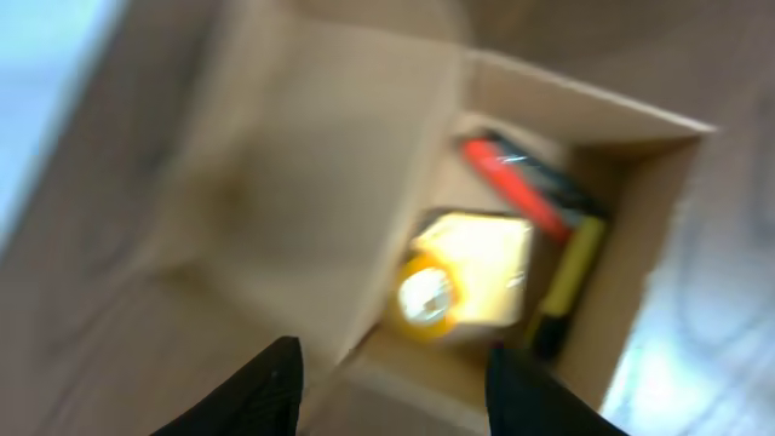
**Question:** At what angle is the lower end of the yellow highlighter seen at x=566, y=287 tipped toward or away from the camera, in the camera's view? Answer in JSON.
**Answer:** {"direction": "away", "degrees": 3}

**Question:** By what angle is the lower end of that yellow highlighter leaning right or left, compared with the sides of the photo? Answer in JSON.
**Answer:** {"direction": "left", "degrees": 23}

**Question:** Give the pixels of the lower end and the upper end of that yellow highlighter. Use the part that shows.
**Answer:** x=536, y=356 and x=595, y=217

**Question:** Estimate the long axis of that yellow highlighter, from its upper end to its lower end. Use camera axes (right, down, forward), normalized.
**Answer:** x=-0.37, y=0.93, z=0.06

